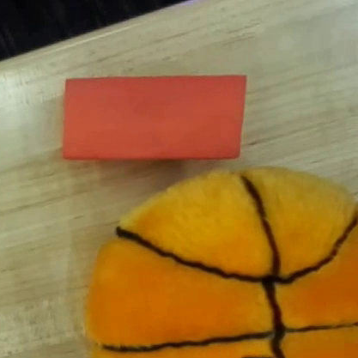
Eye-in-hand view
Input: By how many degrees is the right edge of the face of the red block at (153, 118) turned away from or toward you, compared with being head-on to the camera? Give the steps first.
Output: Normal (right, down, forward): [0.21, 0.04, -0.98]
Result: away from me by 10 degrees
